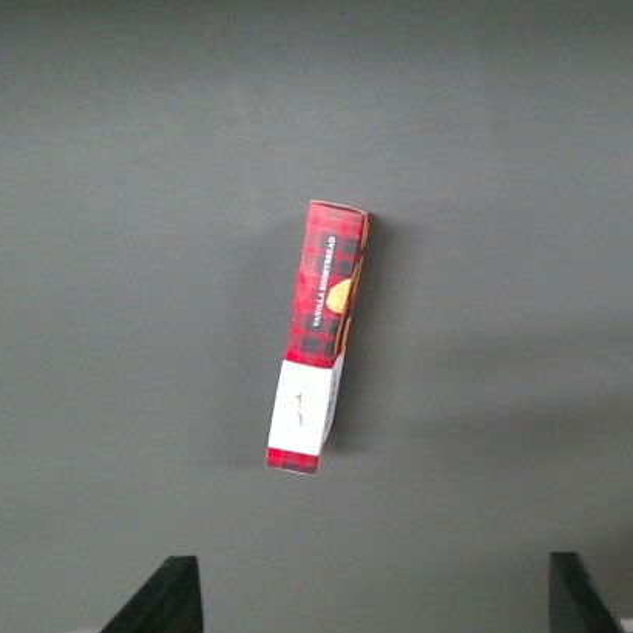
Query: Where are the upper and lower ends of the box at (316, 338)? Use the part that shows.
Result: (340, 204) and (293, 471)
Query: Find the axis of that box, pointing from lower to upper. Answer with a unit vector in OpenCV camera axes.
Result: x=0.17, y=-0.97, z=-0.16
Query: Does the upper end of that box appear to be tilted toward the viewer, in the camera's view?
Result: yes
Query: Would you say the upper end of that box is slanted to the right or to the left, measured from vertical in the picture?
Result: to the right
